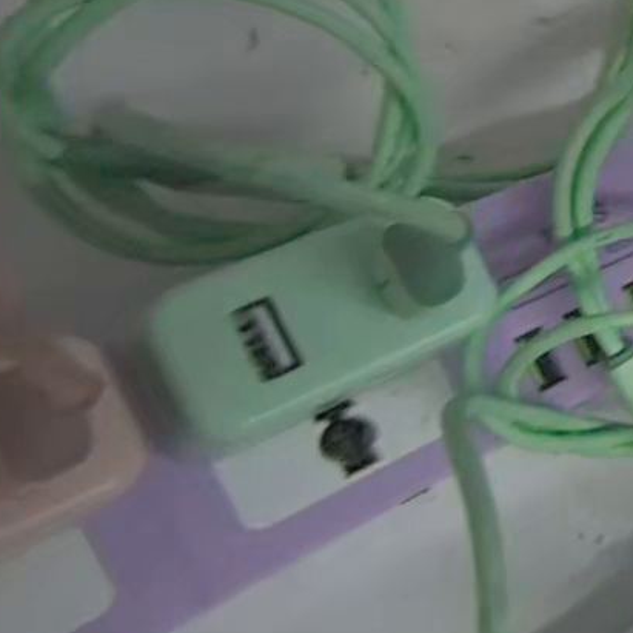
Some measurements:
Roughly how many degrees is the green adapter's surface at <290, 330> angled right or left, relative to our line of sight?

6° right

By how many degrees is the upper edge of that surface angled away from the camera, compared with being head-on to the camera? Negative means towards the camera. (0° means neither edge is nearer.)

5

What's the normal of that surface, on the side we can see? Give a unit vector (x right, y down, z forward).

(0.11, -0.08, -0.99)

